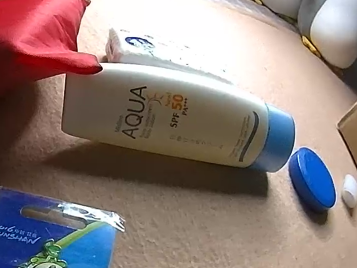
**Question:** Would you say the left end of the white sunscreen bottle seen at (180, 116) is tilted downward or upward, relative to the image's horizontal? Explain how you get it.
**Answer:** Ends: left (63, 101); right (293, 146)
Result: upward

